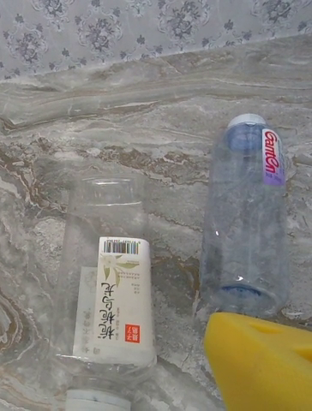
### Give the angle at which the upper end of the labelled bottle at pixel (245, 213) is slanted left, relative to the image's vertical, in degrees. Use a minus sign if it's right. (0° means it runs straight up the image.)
-3

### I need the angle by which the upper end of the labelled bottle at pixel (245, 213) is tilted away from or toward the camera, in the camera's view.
38 degrees away

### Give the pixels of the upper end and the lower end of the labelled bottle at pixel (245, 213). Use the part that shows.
(250, 113) and (240, 313)

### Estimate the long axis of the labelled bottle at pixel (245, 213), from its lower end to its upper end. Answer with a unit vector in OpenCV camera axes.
[0.16, -0.80, 0.58]

